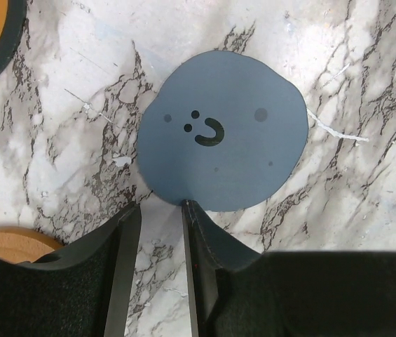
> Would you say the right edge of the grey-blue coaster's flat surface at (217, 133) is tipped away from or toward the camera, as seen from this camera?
Away
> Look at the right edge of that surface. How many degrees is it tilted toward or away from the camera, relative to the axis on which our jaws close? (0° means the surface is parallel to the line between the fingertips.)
Away by 3 deg
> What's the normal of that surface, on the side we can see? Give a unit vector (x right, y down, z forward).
(0.14, 0.25, -0.96)
